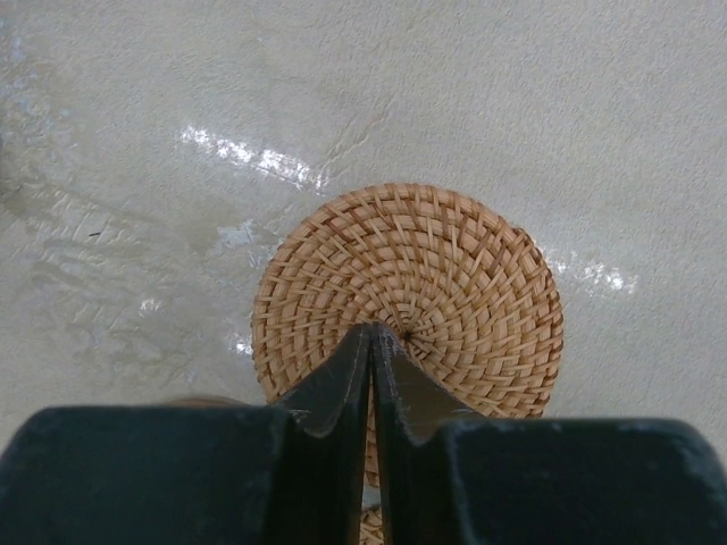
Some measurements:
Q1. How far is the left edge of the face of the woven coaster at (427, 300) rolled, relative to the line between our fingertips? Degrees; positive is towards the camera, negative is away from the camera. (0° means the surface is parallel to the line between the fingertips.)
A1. -4

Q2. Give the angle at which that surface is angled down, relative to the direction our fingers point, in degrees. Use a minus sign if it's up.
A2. -45

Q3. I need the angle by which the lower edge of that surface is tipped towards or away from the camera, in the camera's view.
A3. 8° away from the camera.

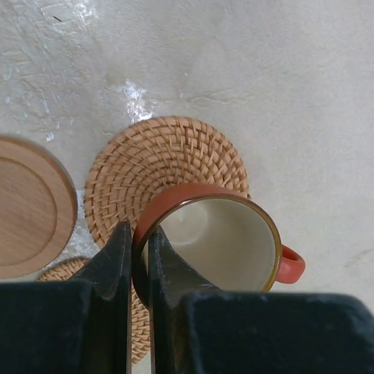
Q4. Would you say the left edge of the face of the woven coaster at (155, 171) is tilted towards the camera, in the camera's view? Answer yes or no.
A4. Yes.

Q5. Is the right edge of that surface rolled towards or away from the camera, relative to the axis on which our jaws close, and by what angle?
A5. 7° away from the camera.

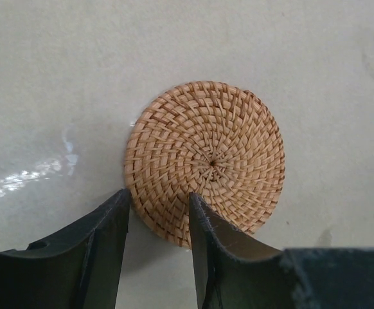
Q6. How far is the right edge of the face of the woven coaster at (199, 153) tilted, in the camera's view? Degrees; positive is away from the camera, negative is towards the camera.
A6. 19

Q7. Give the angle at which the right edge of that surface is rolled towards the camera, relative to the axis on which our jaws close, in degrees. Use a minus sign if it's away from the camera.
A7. -12

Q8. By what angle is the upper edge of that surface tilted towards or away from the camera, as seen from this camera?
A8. 3° towards the camera.

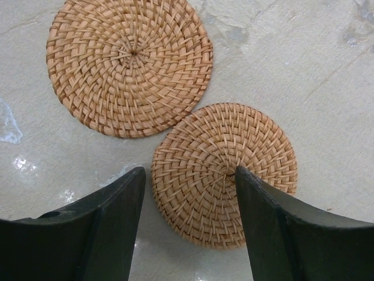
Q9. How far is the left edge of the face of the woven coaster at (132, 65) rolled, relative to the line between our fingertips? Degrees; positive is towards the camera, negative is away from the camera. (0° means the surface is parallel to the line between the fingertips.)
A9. 5

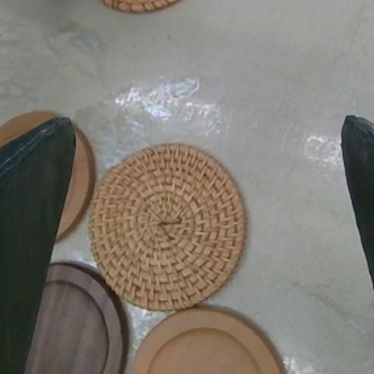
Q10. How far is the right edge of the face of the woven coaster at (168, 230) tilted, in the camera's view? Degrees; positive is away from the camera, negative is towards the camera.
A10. -18

